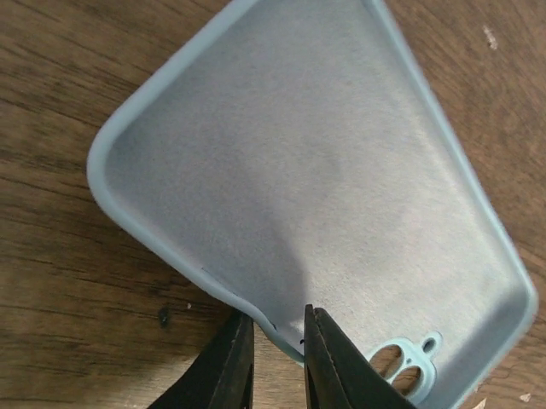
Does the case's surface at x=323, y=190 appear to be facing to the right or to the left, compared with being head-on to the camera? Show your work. Normal (right, down, forward): [0.38, 0.17, -0.91]
Result: Right.
